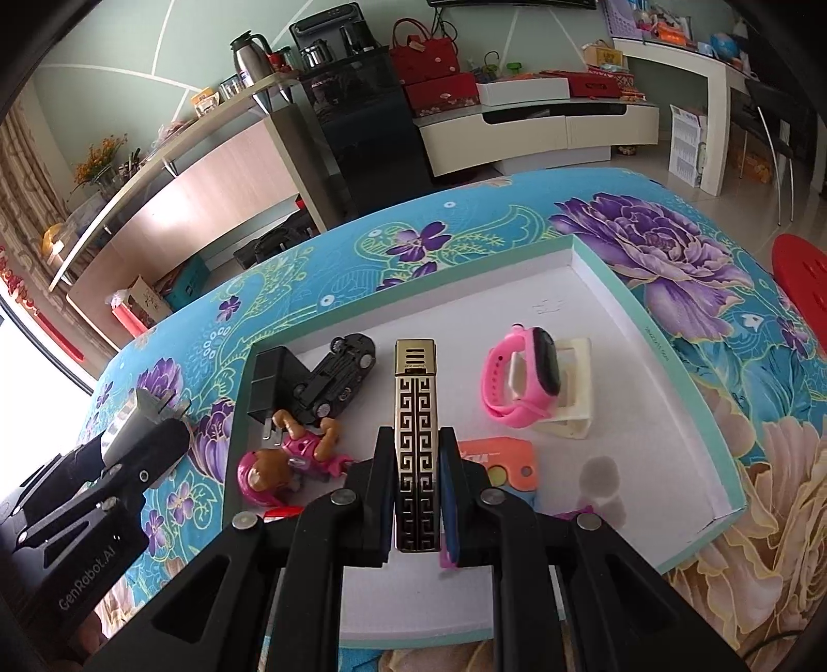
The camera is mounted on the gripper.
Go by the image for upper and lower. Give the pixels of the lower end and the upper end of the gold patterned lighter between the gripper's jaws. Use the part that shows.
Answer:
<417, 551> and <417, 339>
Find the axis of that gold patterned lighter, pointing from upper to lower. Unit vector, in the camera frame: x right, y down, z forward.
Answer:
[0.00, 0.88, -0.47]
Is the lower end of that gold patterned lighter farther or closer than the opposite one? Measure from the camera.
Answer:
closer
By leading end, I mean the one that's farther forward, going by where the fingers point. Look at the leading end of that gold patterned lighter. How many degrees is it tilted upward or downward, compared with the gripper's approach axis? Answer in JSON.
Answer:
{"direction": "up", "degrees": 50}
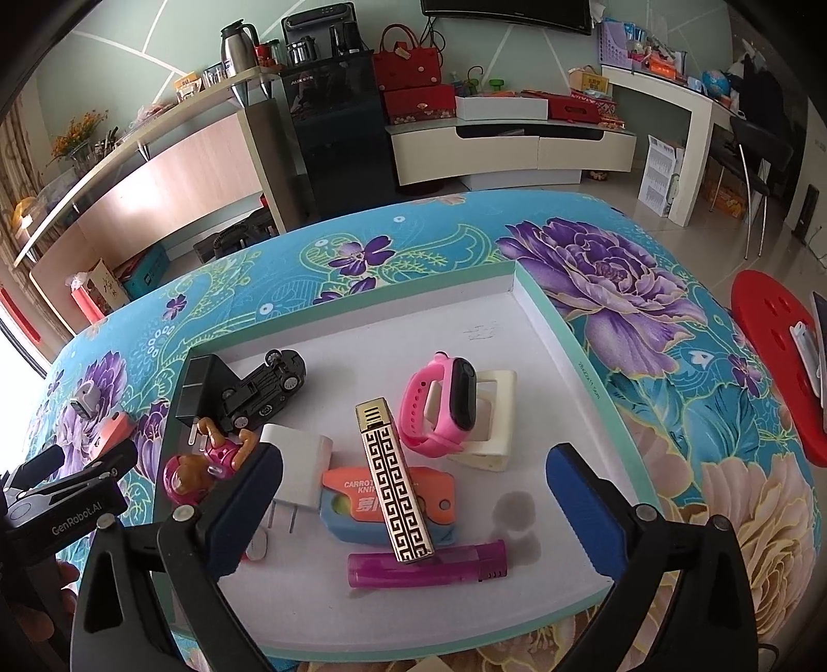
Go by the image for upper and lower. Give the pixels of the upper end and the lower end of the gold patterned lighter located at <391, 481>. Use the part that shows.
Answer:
<369, 400> and <416, 561>
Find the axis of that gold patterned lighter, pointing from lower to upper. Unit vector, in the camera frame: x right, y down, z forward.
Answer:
[-0.29, -0.70, 0.65]
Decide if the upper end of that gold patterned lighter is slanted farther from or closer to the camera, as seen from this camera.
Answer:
farther
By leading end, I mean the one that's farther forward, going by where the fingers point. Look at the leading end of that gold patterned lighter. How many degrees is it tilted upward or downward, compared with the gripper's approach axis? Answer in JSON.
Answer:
{"direction": "up", "degrees": 36}
